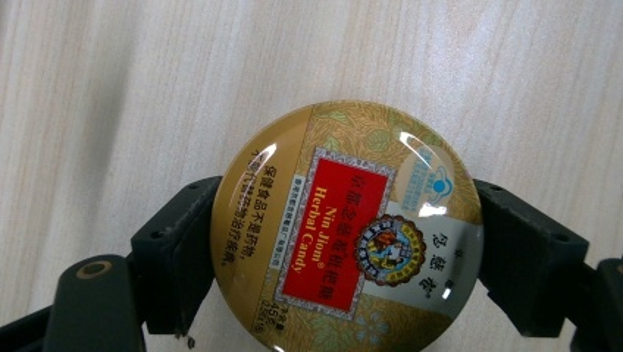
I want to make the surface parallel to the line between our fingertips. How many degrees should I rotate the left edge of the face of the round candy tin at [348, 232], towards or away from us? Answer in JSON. {"turn": "towards", "degrees": 1}
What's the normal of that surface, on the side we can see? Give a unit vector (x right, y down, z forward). x=-0.02, y=0.03, z=-1.00
